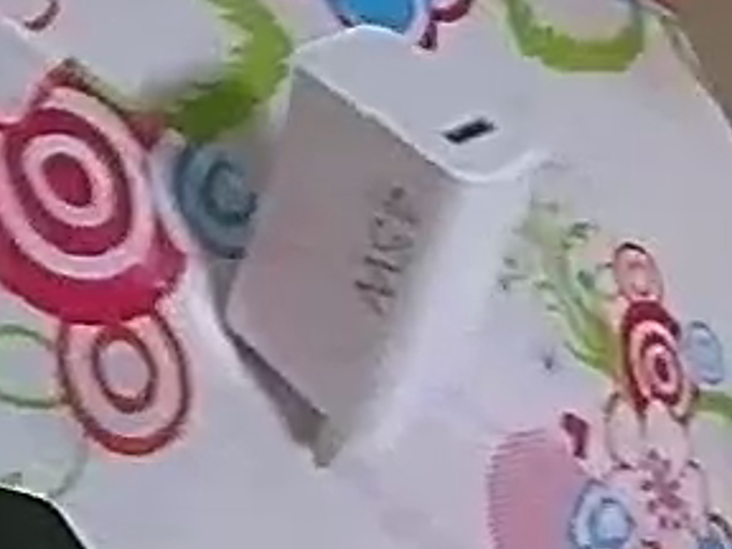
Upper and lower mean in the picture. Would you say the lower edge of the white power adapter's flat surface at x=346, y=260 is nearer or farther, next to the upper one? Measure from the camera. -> Farther
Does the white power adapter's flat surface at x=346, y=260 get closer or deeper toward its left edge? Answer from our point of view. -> Deeper
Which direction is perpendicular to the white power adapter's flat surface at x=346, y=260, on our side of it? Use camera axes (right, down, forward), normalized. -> x=-0.64, y=0.28, z=-0.72
